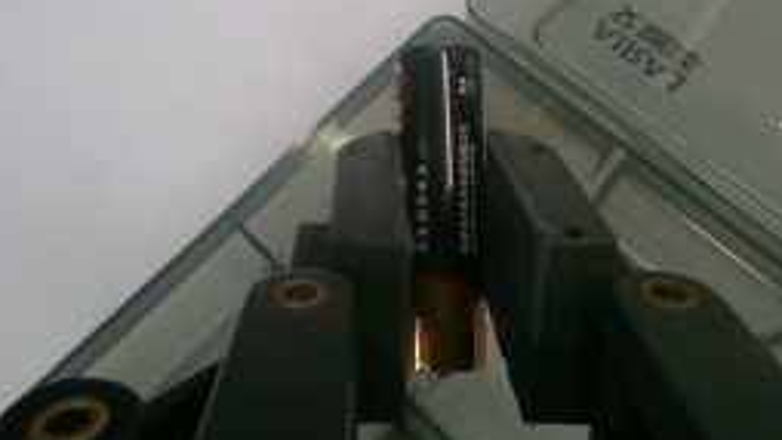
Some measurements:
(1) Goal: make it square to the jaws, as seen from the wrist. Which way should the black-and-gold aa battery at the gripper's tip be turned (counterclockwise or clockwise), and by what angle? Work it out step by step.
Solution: Ends: upper (444, 44); lower (450, 373)
Axis, lower to upper (right, down, forward): x=-0.01, y=-1.00, z=-0.05
Fingers: x=-0.02, y=-0.39, z=0.92
Result: turn it clockwise by 1°
